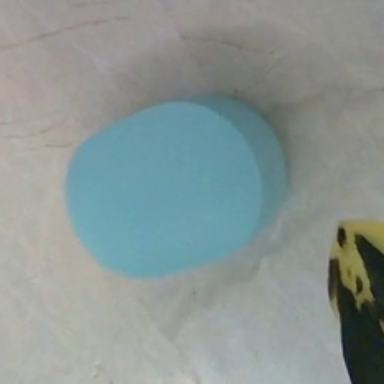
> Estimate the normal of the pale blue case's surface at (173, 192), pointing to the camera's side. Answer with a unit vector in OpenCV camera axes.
x=-0.46, y=0.26, z=-0.85
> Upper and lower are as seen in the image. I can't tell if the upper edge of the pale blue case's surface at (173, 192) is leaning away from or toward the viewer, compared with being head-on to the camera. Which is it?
toward
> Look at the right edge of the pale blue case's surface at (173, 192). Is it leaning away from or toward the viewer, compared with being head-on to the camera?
toward
